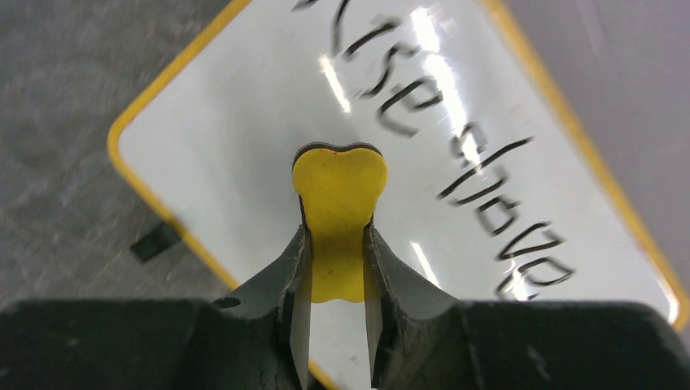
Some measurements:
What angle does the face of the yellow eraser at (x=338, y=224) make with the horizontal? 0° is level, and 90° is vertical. 43 degrees
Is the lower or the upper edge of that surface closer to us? upper
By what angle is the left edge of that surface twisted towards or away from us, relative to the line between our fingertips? 0 degrees
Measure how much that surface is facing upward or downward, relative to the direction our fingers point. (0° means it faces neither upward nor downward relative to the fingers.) 30 degrees up
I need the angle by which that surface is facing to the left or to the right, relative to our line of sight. 1 degree left
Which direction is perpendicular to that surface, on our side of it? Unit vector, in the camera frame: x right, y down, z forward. x=0.01, y=0.36, z=-0.93
